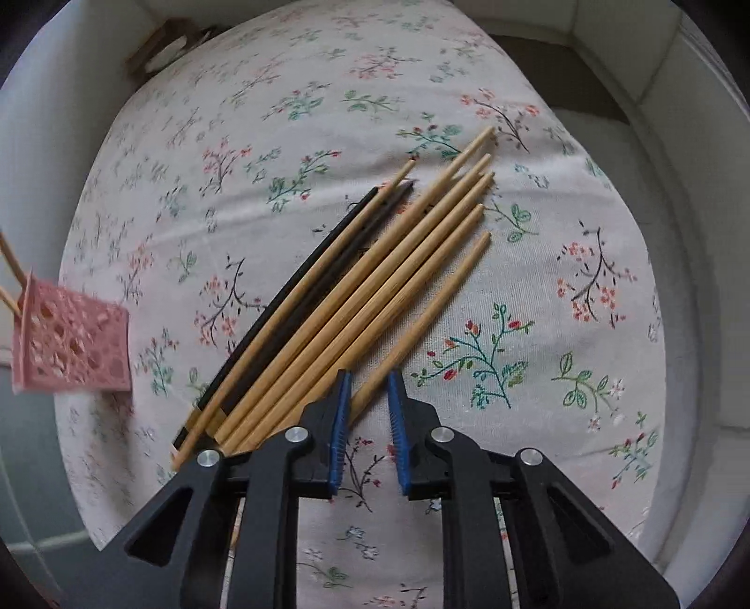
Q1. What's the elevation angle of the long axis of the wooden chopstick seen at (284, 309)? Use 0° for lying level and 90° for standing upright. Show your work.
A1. Ends: upper (415, 162); lower (173, 468)
Axis, lower to upper (right, down, forward): x=0.64, y=-0.77, z=0.06
Up: x=-0.18, y=-0.20, z=-0.96
Result: 1°

